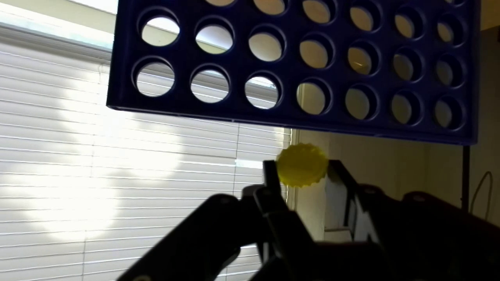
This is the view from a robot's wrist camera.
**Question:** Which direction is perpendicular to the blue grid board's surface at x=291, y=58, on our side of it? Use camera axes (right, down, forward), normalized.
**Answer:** (0.16, -0.06, -0.98)

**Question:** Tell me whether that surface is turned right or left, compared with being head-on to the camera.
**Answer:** right

